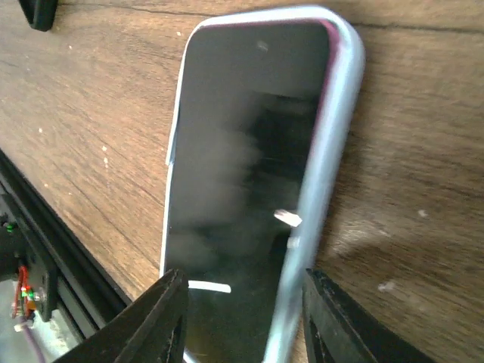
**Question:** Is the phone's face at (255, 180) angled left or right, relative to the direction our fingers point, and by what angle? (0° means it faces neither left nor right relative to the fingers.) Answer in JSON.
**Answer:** {"direction": "left", "degrees": 43}

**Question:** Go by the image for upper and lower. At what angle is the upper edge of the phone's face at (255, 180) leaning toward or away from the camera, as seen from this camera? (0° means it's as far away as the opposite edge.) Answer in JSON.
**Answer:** {"direction": "toward", "degrees": 5}

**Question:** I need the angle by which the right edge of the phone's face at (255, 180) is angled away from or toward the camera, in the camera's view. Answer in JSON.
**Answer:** {"direction": "toward", "degrees": 39}

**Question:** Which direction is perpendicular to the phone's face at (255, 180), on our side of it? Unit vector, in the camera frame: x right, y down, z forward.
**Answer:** x=-0.66, y=0.07, z=-0.75

